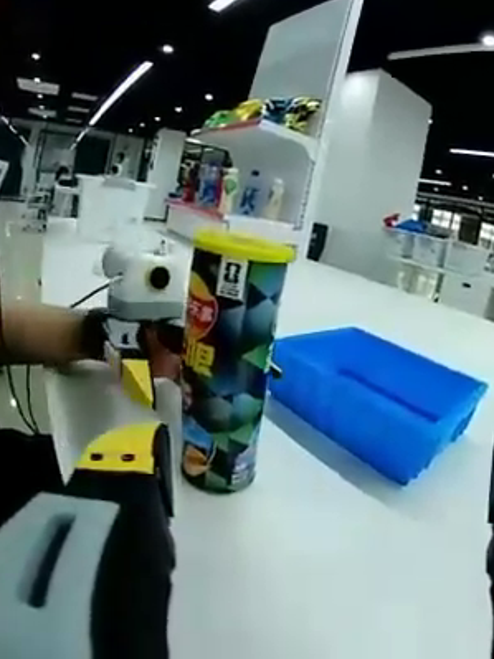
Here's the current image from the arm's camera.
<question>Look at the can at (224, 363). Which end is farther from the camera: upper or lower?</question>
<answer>lower</answer>
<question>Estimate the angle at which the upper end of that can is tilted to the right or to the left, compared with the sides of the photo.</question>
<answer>7 deg right</answer>
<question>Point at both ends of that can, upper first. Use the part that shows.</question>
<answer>(245, 235) and (213, 491)</answer>
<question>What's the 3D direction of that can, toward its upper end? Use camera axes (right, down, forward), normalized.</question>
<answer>x=0.16, y=-0.91, z=-0.38</answer>
